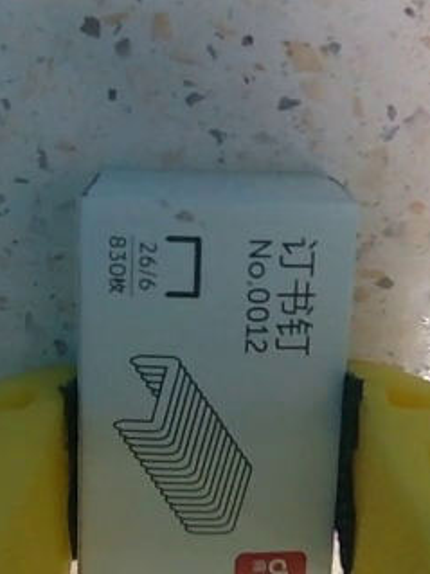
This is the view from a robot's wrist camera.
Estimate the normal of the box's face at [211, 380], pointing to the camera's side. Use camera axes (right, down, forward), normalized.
[0.08, 0.32, -0.94]
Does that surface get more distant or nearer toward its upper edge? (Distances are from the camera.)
Nearer.
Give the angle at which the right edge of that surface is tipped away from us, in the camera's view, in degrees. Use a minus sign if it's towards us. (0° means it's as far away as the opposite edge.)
5
